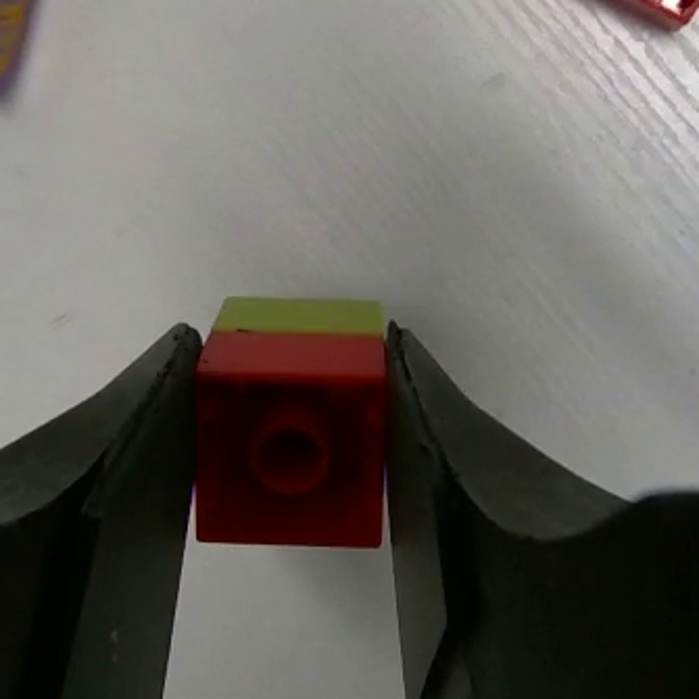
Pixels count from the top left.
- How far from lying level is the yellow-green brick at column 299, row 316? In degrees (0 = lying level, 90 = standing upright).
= 16°
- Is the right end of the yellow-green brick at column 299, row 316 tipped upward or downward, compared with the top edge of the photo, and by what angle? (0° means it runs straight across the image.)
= 3° downward
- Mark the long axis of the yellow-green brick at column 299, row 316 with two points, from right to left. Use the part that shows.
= column 385, row 320 and column 214, row 312
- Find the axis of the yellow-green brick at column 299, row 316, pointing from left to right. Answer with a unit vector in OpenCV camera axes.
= (1.00, 0.04, 0.04)
